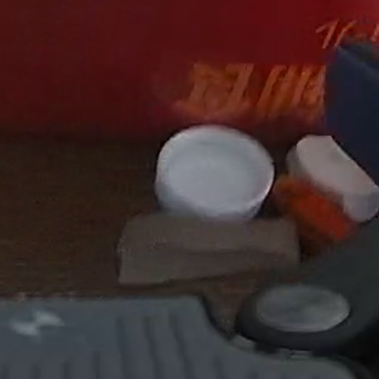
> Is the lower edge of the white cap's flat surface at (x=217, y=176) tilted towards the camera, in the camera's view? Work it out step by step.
Normal (right, down, forward): x=0.21, y=-0.57, z=-0.80
Result: Yes
